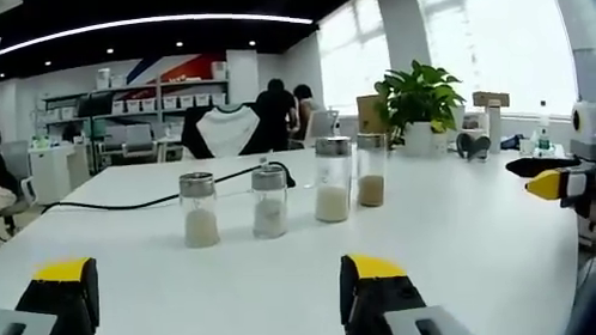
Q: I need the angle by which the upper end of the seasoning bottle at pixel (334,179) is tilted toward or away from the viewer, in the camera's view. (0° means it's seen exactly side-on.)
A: Toward by 14°
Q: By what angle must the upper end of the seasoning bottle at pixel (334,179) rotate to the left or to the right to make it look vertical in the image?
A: Turn it left by 3°
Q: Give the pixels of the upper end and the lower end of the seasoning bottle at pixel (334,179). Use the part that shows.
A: (335,137) and (330,221)
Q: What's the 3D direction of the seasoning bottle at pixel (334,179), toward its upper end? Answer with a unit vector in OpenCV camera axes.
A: (0.01, -0.98, -0.20)
